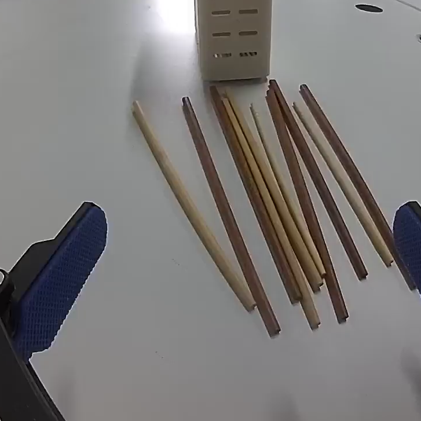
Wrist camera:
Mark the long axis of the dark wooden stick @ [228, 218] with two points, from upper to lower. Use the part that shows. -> [184, 97] and [276, 335]
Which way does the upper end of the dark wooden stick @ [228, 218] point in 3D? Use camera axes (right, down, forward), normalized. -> (-0.23, -0.71, 0.66)
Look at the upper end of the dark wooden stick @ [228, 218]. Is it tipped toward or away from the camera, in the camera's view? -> Away from the camera.
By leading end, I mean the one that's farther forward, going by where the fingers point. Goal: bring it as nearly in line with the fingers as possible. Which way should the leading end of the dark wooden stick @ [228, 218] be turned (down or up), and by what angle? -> Turn it down by 16 degrees.
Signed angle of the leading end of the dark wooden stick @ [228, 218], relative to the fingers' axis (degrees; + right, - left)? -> -19
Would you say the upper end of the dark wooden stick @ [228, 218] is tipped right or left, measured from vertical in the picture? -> Left.
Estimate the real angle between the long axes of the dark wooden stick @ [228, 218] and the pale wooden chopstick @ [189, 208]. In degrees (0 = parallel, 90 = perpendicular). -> 11 degrees.
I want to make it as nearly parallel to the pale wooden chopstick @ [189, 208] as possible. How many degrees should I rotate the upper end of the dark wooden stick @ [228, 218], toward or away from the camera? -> Turn it toward the camera by 4 degrees.
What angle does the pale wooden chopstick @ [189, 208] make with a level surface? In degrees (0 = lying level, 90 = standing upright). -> 1 degree.
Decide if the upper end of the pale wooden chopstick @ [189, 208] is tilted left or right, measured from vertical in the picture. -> Left.
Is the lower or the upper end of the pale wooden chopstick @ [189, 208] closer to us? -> The lower end.
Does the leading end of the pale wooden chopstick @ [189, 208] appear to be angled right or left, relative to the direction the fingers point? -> Left.
